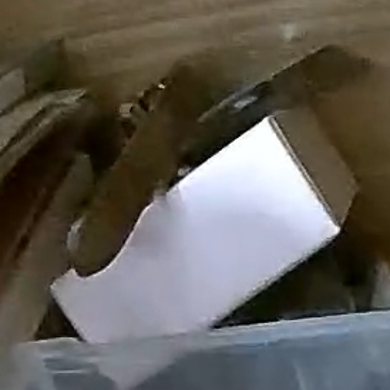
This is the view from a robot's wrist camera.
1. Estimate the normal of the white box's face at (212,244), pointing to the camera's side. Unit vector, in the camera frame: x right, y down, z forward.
[-0.17, 0.18, -0.97]
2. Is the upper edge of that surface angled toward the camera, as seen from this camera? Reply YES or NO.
YES
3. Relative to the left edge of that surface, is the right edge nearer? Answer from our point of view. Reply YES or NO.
YES
